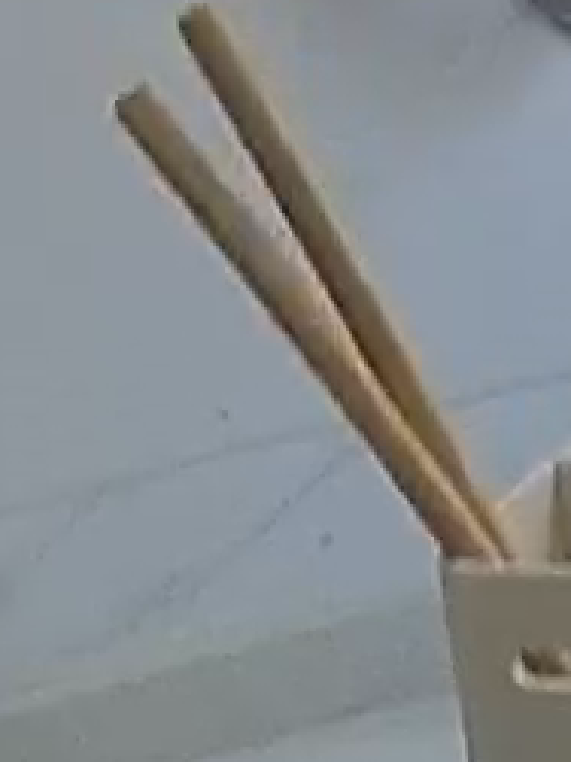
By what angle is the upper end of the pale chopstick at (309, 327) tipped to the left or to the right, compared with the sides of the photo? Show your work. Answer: Ends: upper (127, 93); lower (485, 568)
Result: Left by 37°
